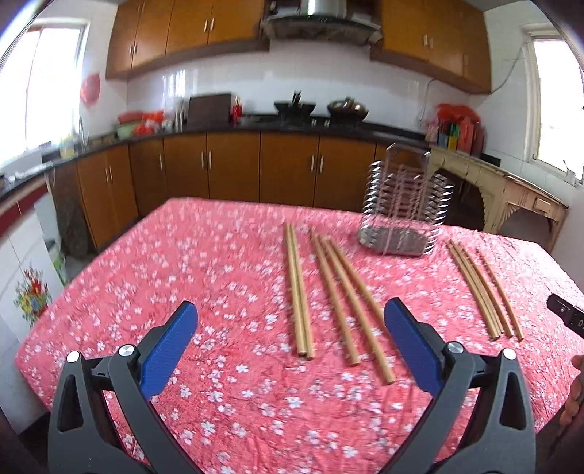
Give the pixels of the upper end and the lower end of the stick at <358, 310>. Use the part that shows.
<323, 237> and <391, 382>
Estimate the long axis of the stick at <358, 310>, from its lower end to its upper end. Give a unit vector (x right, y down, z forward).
(-0.14, -0.50, 0.86)
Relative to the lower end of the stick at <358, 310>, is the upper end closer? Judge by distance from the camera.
no
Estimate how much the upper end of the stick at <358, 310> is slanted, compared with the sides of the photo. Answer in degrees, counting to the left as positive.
25
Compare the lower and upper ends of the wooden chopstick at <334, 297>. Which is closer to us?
lower
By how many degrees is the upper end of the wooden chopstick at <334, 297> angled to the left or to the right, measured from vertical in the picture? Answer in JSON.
{"direction": "left", "degrees": 18}
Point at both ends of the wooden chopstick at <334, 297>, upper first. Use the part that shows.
<311, 228> and <355, 365>
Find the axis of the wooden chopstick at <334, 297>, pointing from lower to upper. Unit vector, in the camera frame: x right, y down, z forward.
(-0.08, -0.49, 0.87)
